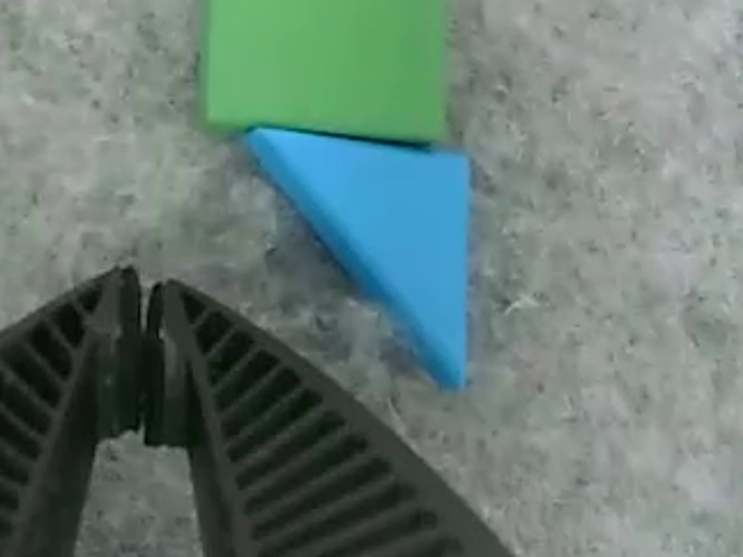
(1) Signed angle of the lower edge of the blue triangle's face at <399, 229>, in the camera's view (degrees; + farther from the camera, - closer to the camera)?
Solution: -3
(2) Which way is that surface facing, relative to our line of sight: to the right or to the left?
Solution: Right
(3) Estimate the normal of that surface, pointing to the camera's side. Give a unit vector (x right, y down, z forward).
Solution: (0.41, 0.00, -0.91)
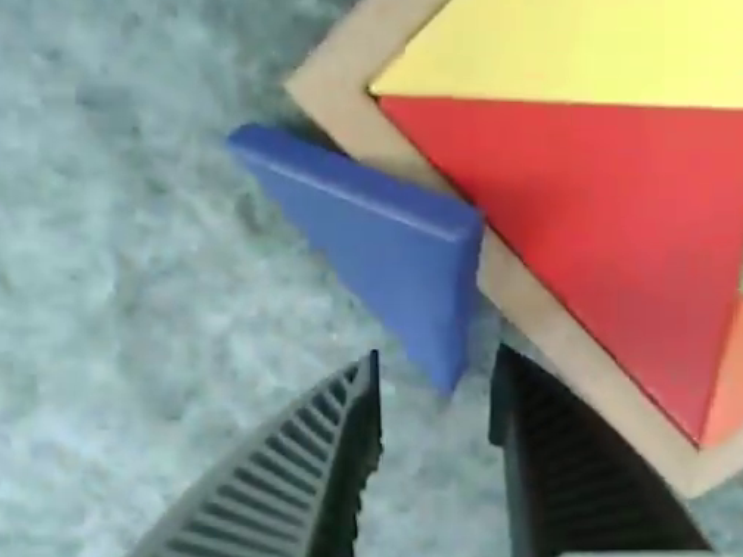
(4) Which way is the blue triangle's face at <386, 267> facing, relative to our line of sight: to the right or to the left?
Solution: Left
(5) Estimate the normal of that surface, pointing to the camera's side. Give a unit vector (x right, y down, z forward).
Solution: (-0.48, 0.63, -0.61)
